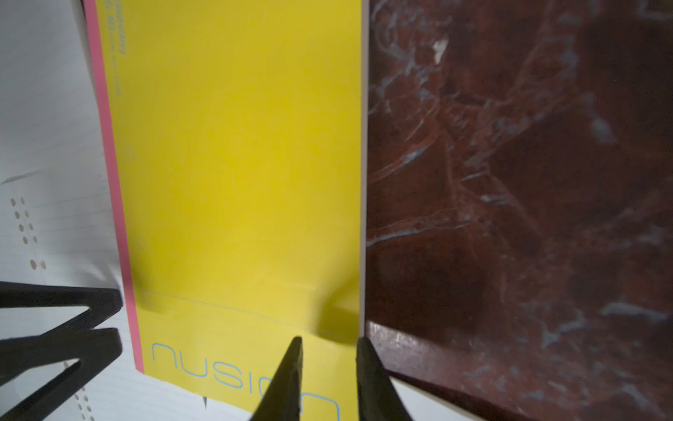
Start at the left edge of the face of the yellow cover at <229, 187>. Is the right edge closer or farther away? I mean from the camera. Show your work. Normal (right, down, forward): x=-0.27, y=0.16, z=-0.95
Result: closer
